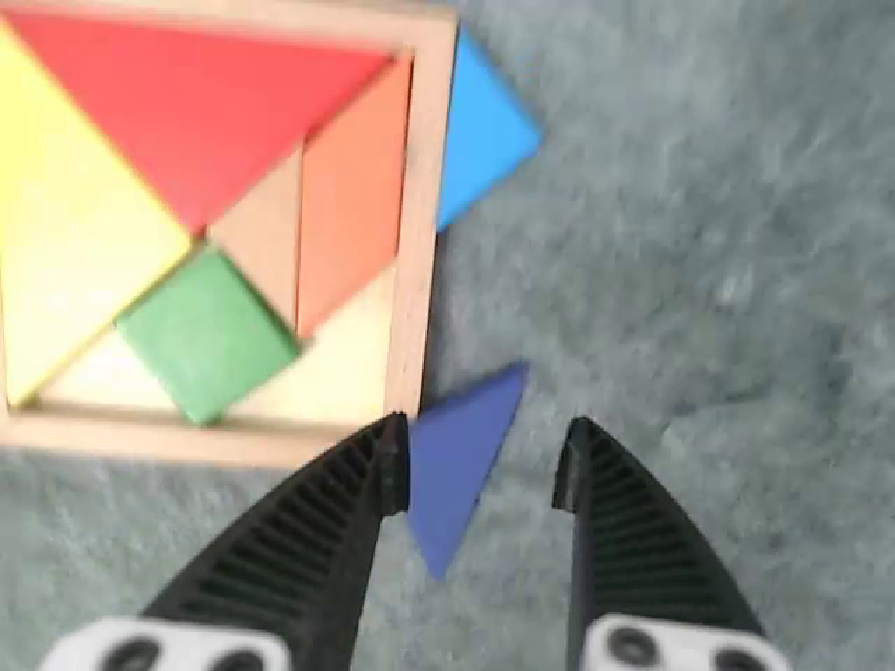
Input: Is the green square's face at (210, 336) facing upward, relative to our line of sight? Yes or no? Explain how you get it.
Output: Normal (right, down, forward): [0.01, 0.22, -0.97]
Result: No.
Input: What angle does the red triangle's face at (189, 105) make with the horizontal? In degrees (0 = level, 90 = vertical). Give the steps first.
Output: Normal (right, down, forward): [0.01, 0.21, -0.98]
Up: [0.05, 0.27, -0.96]
Result: 4°.
